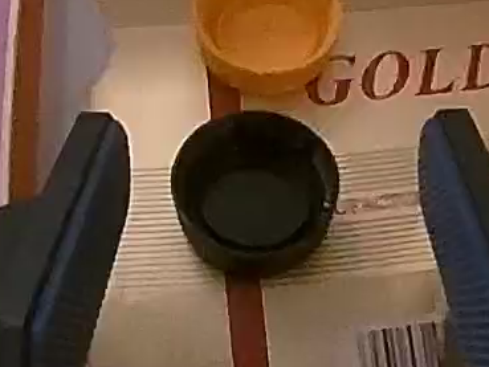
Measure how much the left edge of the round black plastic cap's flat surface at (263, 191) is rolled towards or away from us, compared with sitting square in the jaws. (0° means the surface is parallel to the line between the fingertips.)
towards us by 2°
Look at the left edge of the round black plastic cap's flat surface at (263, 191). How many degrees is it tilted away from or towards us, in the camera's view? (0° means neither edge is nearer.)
towards us by 2°
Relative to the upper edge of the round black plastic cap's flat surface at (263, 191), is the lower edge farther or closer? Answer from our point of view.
closer
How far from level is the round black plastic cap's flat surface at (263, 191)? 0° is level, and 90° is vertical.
6°
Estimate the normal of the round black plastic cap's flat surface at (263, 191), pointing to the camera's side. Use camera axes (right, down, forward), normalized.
(0.01, -0.24, -0.97)
